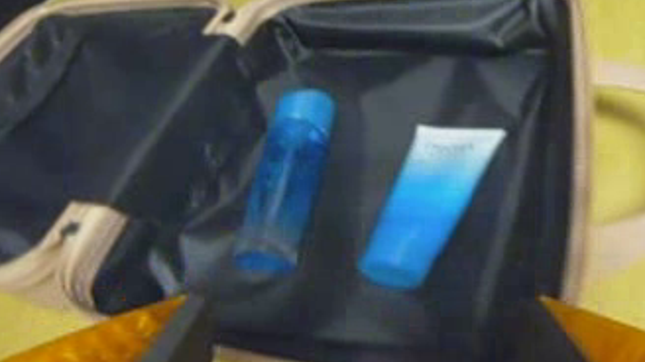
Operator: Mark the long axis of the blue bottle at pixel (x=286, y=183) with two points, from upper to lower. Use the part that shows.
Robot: (x=310, y=89) and (x=262, y=277)
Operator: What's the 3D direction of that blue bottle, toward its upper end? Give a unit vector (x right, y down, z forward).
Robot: (0.16, -0.86, 0.49)
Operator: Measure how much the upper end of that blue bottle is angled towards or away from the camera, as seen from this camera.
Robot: Away by 29°
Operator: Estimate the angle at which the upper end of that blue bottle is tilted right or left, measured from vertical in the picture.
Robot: Right by 14°
